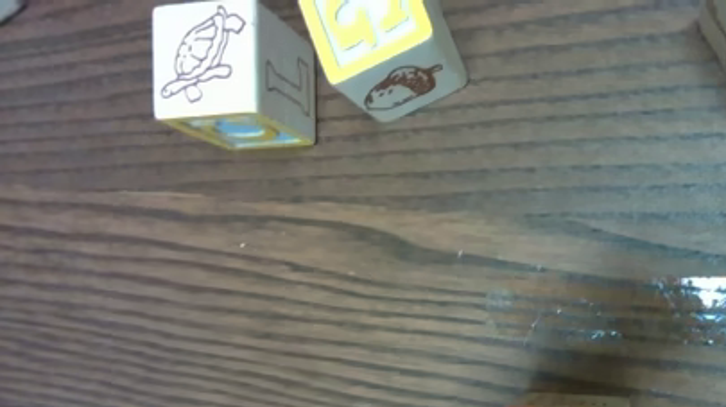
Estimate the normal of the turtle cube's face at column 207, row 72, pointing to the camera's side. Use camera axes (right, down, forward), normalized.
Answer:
[-0.43, -0.21, -0.88]
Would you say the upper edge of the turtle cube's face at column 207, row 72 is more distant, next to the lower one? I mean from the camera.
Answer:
yes
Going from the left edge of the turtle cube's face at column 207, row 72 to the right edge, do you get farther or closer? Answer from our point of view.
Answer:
closer
